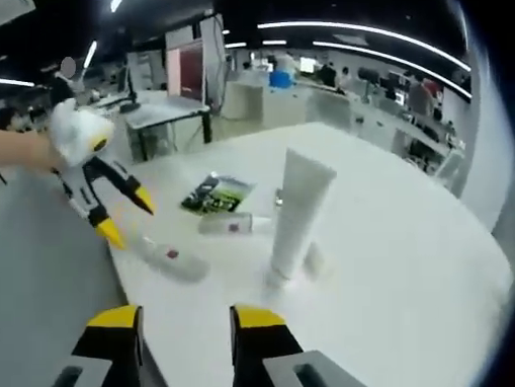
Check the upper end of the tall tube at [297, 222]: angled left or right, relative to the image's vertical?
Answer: right
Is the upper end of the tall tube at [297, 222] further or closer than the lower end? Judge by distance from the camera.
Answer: closer
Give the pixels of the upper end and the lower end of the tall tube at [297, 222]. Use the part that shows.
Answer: [311, 153] and [276, 290]
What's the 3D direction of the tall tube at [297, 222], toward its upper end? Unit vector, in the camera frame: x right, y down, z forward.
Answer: (0.10, -0.88, -0.47)
